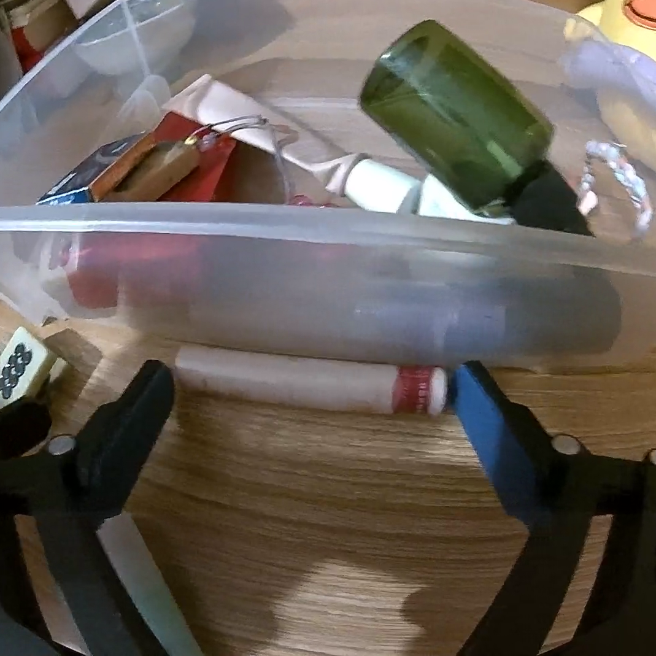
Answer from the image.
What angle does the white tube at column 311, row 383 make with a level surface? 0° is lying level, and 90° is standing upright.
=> 2°
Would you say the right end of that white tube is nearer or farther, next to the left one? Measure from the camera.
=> Nearer
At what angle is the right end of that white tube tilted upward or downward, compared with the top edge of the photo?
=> Down by 7°
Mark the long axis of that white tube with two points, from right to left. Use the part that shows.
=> column 449, row 394 and column 174, row 362
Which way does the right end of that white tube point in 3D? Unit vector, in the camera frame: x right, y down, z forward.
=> (0.99, 0.09, -0.11)
